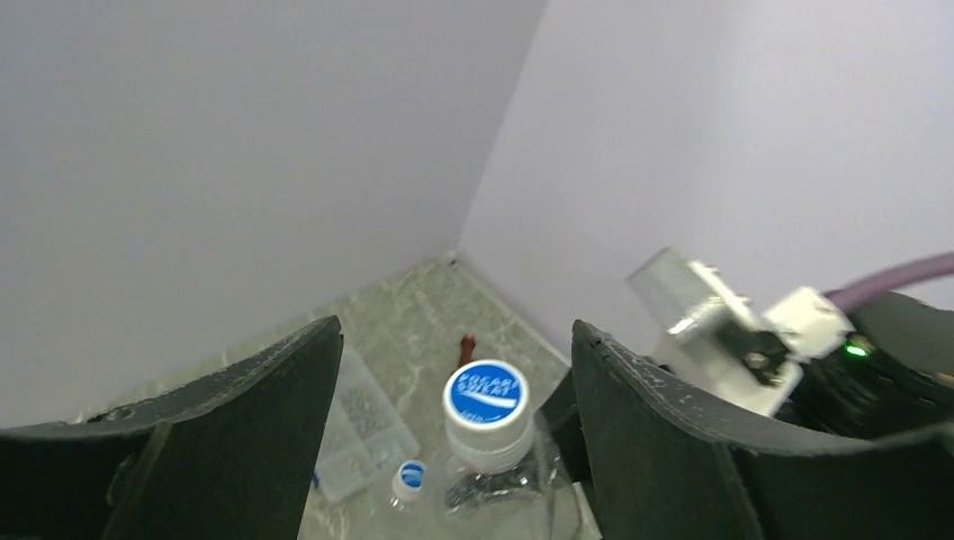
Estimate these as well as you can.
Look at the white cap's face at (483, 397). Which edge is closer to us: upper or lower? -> the lower edge
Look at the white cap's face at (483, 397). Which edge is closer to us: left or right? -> the right edge
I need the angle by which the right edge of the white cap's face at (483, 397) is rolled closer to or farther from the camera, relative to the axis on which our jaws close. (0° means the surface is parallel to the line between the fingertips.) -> closer to the camera by 8°
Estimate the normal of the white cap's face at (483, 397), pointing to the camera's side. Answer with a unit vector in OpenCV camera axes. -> x=-0.13, y=-0.69, z=-0.71
